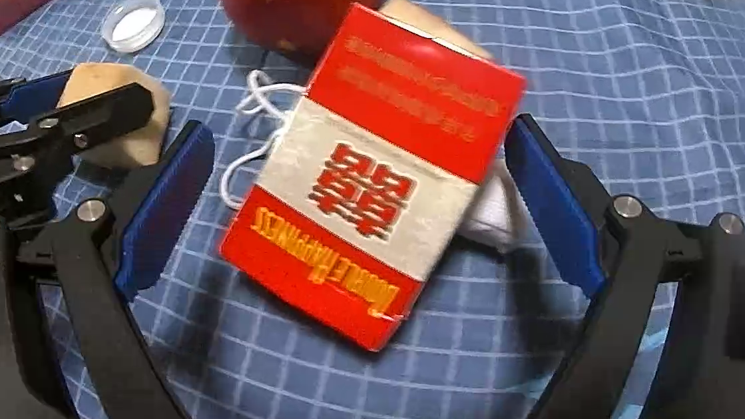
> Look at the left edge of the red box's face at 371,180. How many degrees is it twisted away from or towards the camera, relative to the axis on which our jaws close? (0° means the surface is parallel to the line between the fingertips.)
15° away from the camera
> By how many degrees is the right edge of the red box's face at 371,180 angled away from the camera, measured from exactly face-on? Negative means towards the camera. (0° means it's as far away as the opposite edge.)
-13
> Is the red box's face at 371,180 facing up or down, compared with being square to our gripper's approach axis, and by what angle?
37° up
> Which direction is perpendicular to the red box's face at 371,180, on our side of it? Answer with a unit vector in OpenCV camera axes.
x=-0.23, y=0.07, z=-0.97
